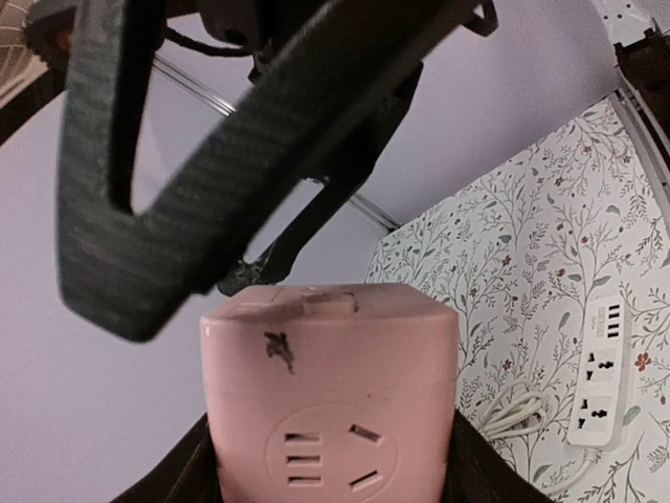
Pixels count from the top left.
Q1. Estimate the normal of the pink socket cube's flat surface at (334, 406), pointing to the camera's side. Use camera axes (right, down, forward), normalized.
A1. (0.04, -0.01, -1.00)

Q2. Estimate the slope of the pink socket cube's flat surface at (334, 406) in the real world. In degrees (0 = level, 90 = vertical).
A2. 75 degrees

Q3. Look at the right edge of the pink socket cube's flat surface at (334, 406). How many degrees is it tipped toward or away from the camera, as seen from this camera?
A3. 2 degrees away

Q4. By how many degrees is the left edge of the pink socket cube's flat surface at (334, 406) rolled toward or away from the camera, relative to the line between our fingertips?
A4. 2 degrees toward

